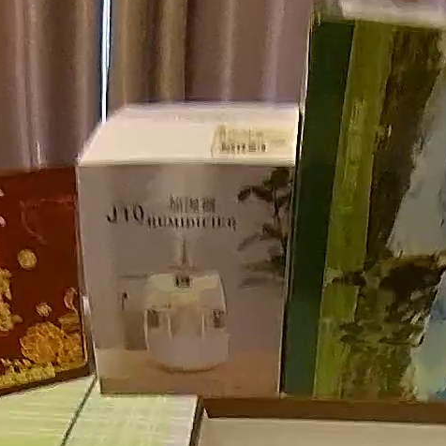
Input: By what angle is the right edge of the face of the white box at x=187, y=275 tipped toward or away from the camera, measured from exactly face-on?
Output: Toward the camera by 8 degrees
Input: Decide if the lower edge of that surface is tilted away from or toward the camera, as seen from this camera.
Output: Away from the camera
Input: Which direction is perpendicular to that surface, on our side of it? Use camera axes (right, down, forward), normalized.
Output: [-0.09, 0.41, -0.91]
